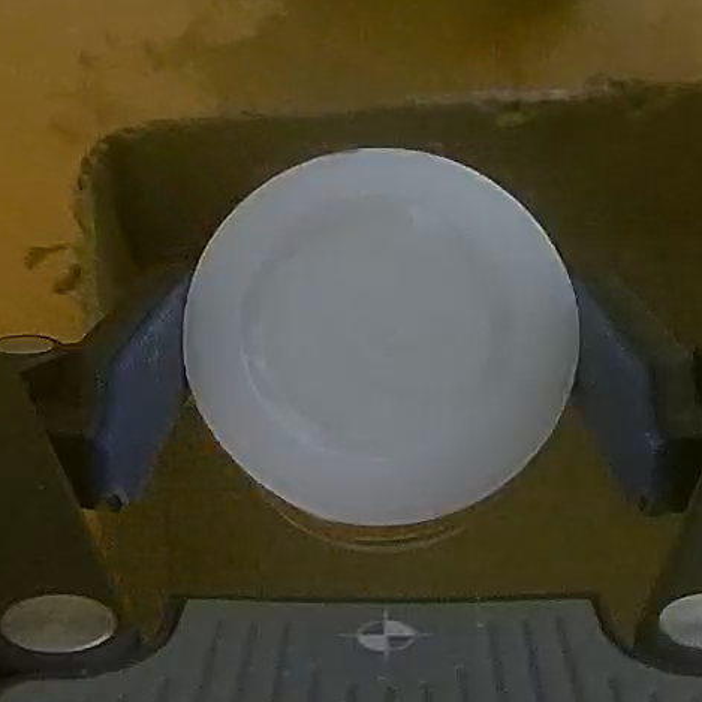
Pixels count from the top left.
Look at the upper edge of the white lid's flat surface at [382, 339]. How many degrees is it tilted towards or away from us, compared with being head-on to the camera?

away by 12 degrees

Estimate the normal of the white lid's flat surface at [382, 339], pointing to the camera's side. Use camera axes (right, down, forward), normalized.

(-0.01, -0.19, -0.98)

